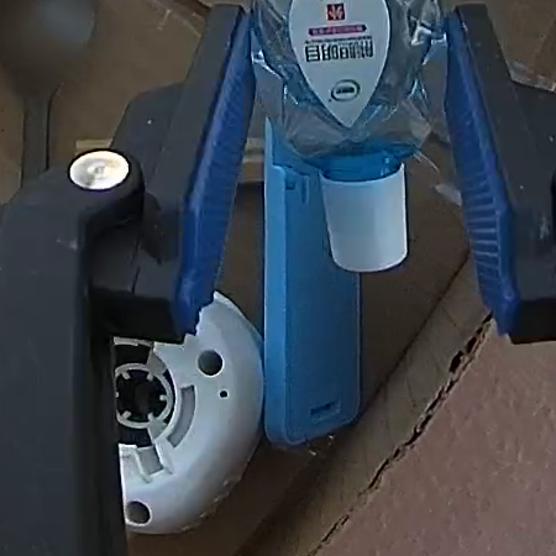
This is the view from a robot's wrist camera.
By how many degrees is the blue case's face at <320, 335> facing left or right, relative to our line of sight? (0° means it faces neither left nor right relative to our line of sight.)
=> Right by 54 deg.
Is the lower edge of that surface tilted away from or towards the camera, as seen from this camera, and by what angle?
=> Away from the camera by 3 deg.
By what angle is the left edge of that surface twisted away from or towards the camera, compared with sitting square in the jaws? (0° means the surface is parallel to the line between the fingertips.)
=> Towards the camera by 56 deg.
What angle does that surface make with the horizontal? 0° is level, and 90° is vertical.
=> 61 deg.
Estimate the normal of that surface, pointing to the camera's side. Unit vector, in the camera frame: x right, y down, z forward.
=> [0.78, 0.00, -0.63]
